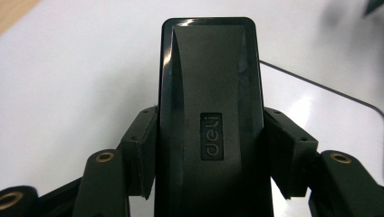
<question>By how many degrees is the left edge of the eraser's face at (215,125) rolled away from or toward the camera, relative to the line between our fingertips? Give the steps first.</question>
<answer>Normal (right, down, forward): (0.03, -0.25, -0.97)
Line between the fingertips: (1.00, 0.00, 0.00)
Result: toward by 2°</answer>
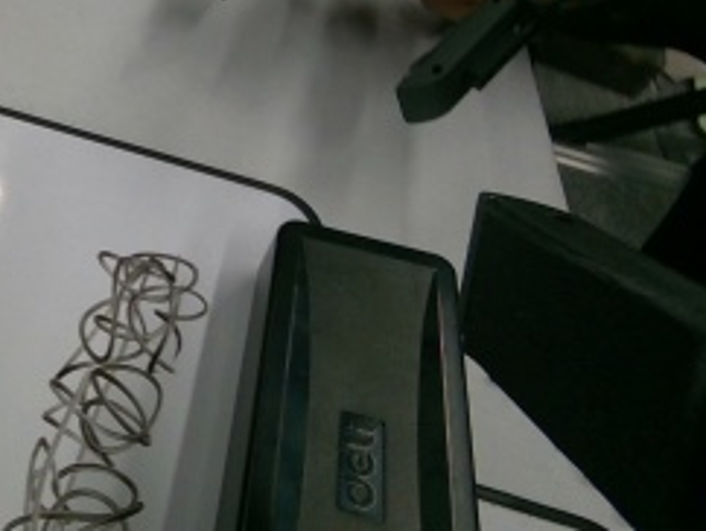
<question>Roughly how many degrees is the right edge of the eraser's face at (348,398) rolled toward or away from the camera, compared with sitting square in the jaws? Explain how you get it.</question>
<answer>Normal (right, down, forward): (0.33, -0.54, -0.77)
Line between the fingertips: (0.95, -0.02, 0.32)
Result: away by 5°</answer>
